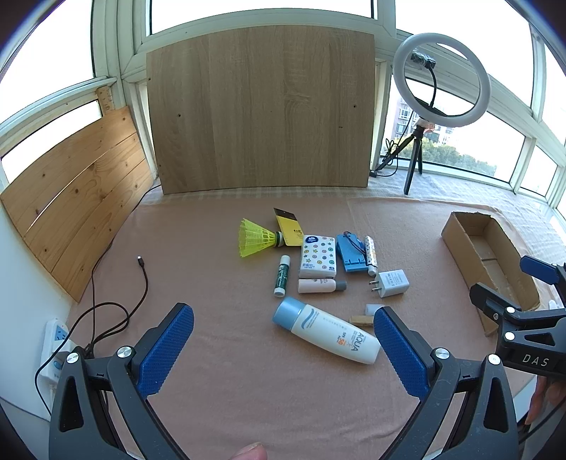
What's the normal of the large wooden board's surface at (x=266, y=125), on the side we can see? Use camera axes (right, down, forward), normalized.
x=0.00, y=0.52, z=-0.86
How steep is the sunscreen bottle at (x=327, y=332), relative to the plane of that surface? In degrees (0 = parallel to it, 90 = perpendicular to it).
30°
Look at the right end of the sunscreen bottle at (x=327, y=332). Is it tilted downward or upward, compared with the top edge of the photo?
Down
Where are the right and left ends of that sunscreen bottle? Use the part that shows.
(x=378, y=355) and (x=278, y=306)
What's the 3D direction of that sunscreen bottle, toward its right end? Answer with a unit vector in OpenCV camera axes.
x=0.86, y=0.37, z=-0.35
